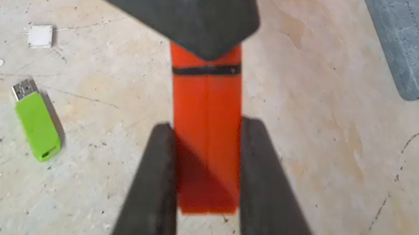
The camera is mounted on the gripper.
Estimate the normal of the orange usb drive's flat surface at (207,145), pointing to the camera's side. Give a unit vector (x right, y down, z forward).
(0.03, 0.55, -0.83)
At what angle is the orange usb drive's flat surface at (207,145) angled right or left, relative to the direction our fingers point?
2° right.
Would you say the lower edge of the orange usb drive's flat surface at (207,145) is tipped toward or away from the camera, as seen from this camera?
Away.
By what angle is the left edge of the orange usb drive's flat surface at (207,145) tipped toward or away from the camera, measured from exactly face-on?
2° toward.
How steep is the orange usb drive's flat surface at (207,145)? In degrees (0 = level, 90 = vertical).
46°.
